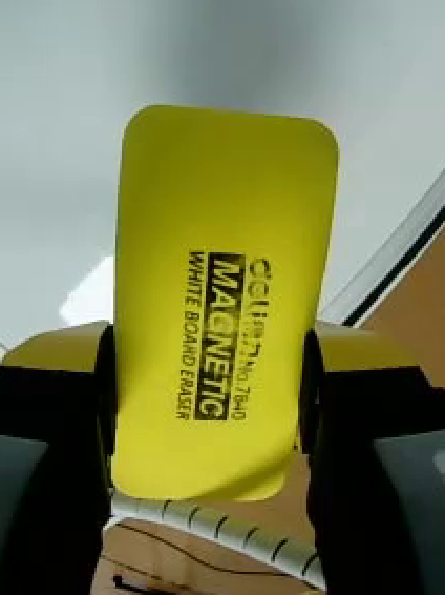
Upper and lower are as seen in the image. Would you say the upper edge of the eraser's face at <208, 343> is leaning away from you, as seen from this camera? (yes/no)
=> No
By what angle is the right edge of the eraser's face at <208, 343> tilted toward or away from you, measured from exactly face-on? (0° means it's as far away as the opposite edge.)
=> 6 deg away
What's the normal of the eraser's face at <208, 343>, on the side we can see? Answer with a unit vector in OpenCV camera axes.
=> (0.12, 0.35, -0.93)
